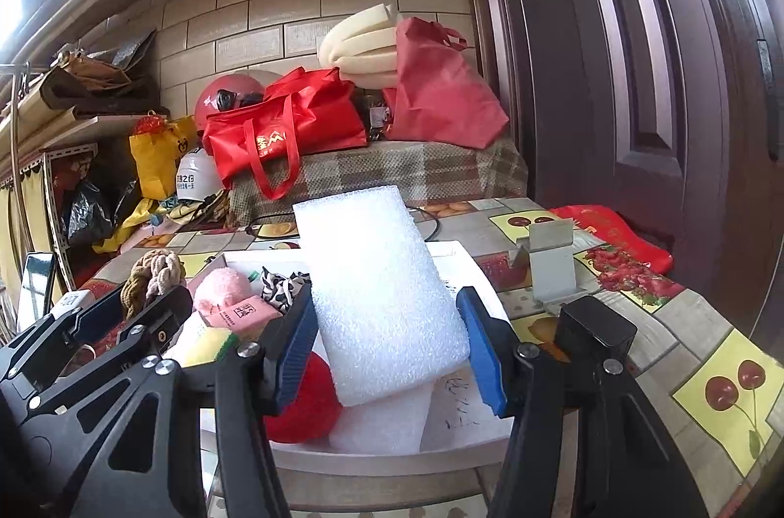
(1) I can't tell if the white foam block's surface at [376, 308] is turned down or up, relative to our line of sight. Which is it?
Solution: Up.
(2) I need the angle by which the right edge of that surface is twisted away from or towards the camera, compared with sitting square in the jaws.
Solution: Towards by 2°.
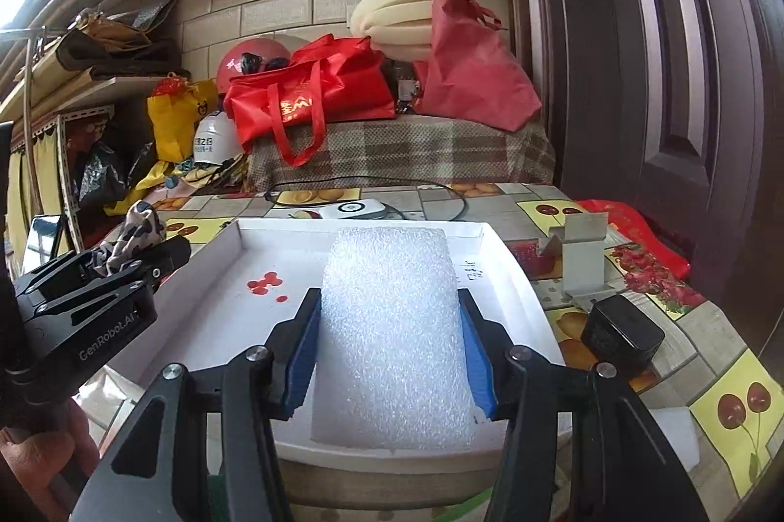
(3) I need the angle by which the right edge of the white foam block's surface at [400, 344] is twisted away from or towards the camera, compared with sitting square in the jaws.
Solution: Towards by 2°.
